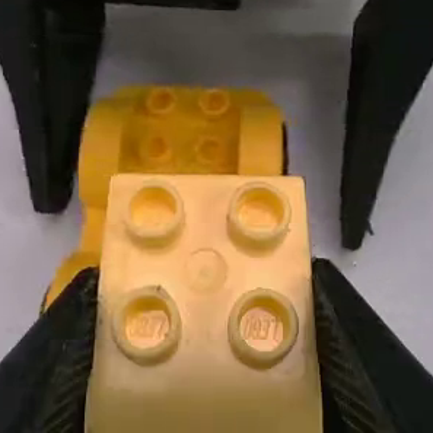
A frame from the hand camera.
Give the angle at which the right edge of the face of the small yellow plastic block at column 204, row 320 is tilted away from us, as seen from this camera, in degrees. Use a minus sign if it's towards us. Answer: -1
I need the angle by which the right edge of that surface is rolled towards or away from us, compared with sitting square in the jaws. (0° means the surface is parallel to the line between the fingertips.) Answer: Towards us by 1°.
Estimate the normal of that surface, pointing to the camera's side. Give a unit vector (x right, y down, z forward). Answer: x=0.00, y=-0.25, z=-0.97
